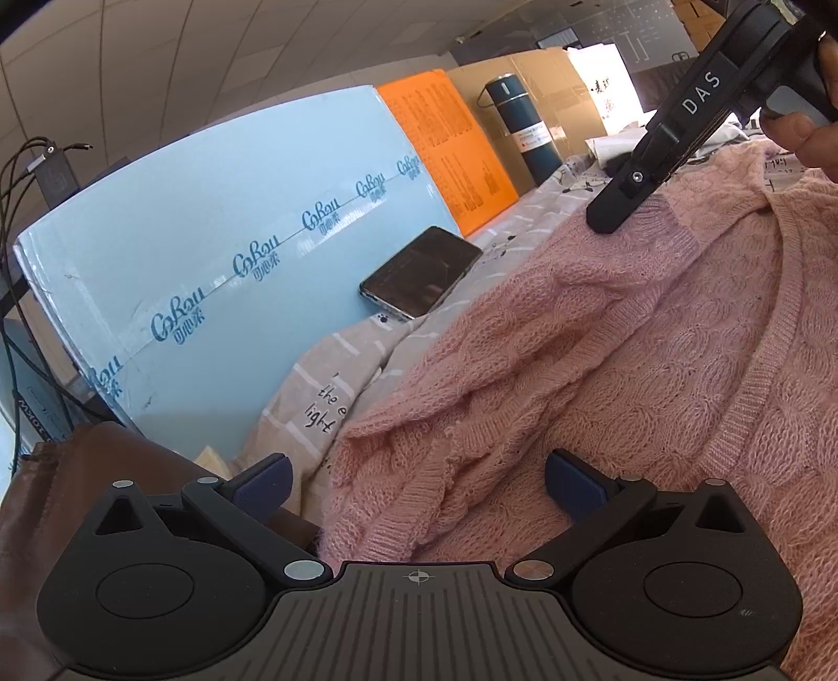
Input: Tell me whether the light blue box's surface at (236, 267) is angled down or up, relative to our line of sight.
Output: up
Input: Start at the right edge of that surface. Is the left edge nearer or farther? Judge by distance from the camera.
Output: nearer
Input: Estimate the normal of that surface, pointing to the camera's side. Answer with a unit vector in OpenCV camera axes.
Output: (0.71, -0.16, -0.69)
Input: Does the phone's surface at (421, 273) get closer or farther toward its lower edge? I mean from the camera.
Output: closer
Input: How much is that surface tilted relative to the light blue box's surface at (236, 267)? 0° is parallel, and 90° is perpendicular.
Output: 42 deg
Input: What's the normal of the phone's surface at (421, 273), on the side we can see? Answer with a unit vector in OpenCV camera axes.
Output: (0.19, -0.65, -0.74)
